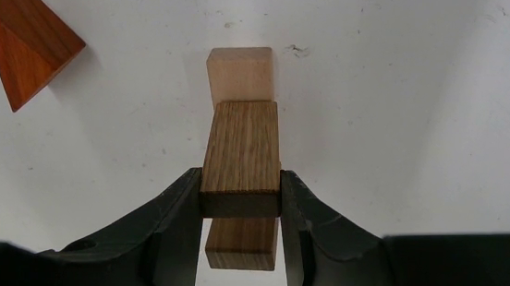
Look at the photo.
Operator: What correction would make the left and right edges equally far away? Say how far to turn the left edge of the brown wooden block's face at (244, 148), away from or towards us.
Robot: turn it 5° towards us
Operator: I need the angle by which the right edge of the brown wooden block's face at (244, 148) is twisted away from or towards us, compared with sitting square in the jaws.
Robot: 2° towards us
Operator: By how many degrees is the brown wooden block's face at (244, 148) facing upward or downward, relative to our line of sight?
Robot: 50° upward
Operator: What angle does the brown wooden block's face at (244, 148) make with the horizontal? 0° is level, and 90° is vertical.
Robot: 89°
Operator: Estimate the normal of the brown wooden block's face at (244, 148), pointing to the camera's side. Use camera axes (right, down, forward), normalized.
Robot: [-0.03, -0.77, -0.64]
